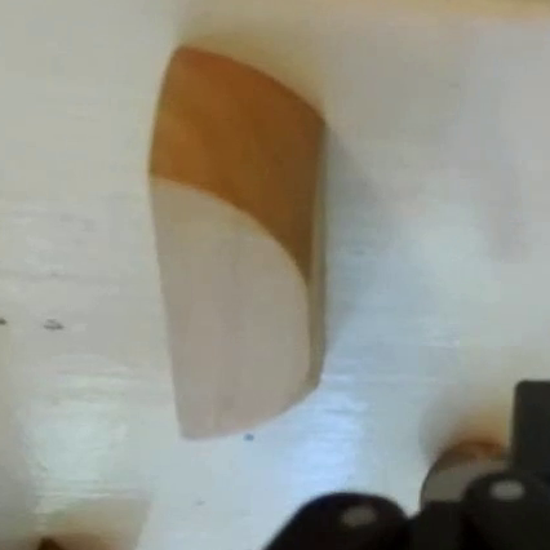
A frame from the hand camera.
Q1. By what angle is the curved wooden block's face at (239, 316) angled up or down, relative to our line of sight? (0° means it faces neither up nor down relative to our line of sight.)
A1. Down by 40°.

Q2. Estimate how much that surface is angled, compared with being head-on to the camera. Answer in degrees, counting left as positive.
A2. 3

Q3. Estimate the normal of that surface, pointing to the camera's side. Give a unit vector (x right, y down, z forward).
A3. [-0.02, 0.61, -0.79]

